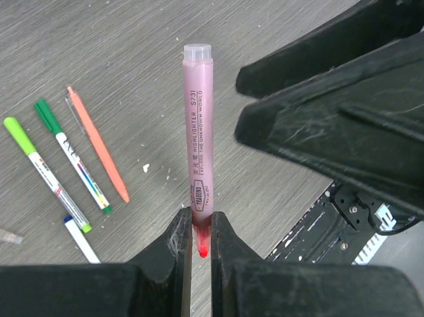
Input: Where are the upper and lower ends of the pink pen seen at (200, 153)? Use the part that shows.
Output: (196, 44) and (203, 257)
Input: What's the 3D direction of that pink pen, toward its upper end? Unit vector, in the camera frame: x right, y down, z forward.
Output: x=-0.01, y=-0.89, z=-0.45
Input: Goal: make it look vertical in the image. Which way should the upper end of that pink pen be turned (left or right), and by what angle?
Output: Turn it 2 degrees right
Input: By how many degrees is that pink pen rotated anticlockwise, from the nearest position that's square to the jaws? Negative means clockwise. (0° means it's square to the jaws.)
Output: 2
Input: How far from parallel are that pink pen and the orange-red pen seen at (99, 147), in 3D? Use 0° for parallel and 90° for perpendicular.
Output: 36 degrees
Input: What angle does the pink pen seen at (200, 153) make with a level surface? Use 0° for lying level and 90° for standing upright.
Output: 33 degrees
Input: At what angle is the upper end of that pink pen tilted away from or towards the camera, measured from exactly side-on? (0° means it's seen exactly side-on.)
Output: 30 degrees towards the camera
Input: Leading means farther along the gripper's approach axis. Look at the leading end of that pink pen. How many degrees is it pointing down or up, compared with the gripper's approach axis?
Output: 71 degrees up
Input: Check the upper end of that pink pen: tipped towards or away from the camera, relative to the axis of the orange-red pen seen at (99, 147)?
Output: Towards the camera
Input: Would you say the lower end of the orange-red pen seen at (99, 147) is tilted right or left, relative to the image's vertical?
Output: Right
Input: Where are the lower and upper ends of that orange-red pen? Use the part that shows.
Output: (127, 202) and (69, 86)
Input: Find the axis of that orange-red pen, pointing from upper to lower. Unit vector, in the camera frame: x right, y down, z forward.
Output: x=0.44, y=0.90, z=0.01
